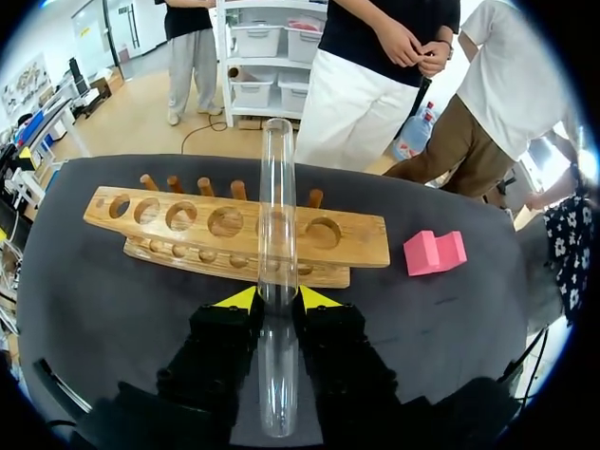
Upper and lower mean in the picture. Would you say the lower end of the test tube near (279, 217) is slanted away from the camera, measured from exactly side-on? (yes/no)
No
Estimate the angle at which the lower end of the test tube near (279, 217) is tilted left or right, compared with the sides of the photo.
Left by 1°
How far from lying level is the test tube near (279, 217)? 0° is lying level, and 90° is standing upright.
12°
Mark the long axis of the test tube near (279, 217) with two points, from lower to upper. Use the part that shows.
(277, 315) and (282, 119)
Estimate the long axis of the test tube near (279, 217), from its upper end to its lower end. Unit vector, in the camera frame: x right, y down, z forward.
(0.00, 0.97, -0.26)
